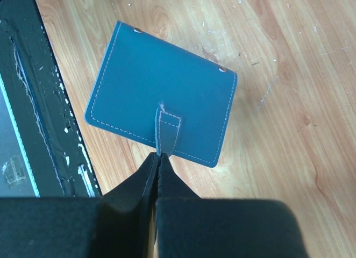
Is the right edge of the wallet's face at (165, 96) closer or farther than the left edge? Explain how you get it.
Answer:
Normal (right, down, forward): x=0.26, y=0.00, z=-0.96
Result: Farther.
